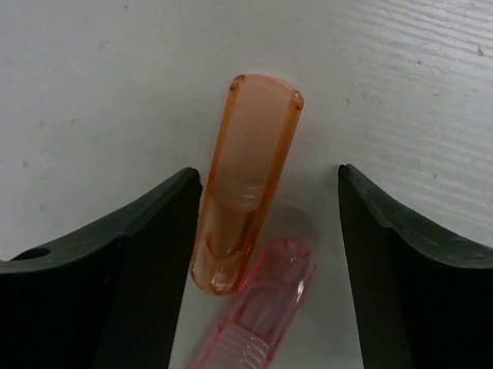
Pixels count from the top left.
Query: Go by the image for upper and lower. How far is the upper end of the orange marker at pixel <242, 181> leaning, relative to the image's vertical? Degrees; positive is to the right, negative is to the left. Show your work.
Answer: Ends: upper <269, 76>; lower <213, 293>
Result: 15
